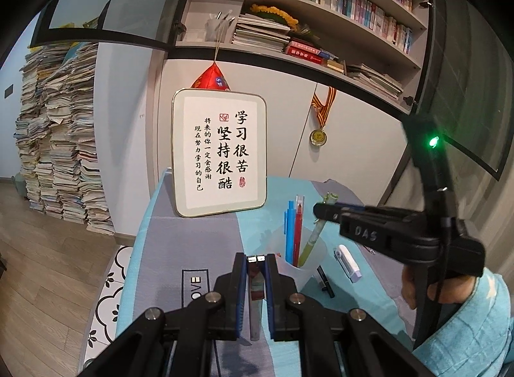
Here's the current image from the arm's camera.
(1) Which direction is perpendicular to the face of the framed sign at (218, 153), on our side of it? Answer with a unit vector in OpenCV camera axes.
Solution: [0.49, 0.12, -0.87]
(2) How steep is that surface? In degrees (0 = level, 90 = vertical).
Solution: 65°.
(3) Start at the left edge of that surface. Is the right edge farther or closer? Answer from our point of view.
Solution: Farther.
